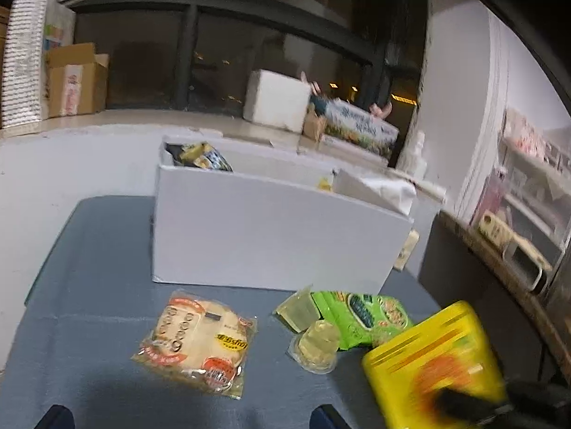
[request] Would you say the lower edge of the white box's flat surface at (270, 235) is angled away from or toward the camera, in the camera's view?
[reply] Away
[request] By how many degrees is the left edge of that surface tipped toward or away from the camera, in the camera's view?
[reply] 18° toward
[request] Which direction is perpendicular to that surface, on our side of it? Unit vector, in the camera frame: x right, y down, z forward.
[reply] x=0.31, y=0.43, z=-0.85
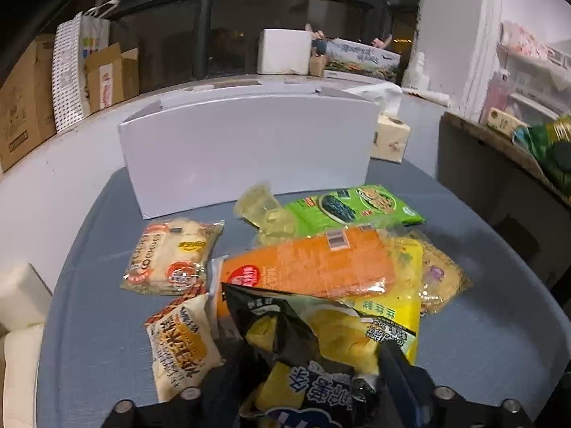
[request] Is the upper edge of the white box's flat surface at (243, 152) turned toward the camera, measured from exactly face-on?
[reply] Yes
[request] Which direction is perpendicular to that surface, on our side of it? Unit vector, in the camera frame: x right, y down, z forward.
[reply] x=0.25, y=0.56, z=-0.79
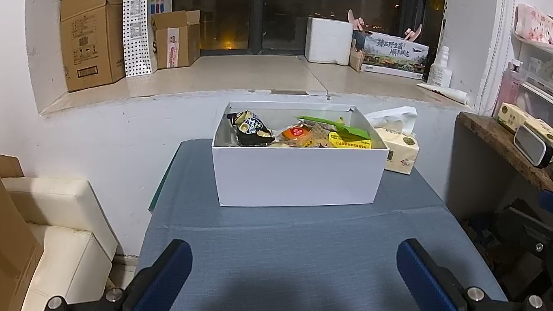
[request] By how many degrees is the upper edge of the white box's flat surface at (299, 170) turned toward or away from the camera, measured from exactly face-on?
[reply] 37° toward
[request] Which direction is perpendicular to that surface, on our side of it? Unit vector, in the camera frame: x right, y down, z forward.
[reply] x=0.04, y=0.54, z=-0.84
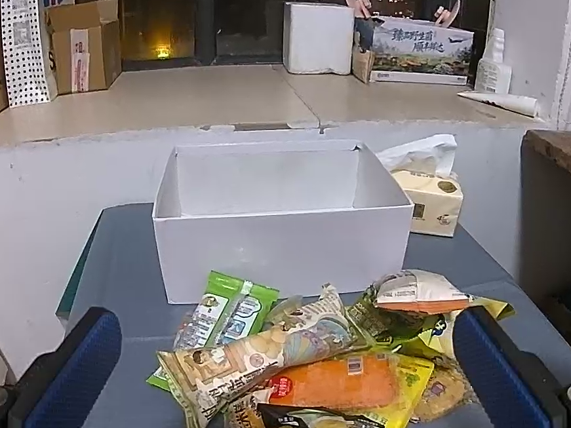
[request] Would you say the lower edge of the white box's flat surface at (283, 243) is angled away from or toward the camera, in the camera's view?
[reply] Away
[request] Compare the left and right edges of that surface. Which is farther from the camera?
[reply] Right
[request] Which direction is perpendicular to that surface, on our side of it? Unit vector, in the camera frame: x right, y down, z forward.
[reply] x=0.14, y=0.53, z=-0.84
